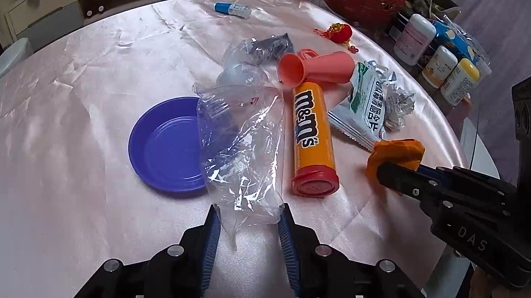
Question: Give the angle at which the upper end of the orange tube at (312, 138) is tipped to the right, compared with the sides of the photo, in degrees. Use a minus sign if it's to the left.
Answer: -4

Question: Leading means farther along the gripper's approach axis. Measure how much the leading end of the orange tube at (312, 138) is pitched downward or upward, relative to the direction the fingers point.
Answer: 44° up

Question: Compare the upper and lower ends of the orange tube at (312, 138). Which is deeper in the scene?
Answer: Upper

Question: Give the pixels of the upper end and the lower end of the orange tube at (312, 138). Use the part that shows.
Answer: (307, 80) and (314, 197)

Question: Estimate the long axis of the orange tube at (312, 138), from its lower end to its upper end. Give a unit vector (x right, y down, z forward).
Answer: [0.07, -0.84, 0.54]

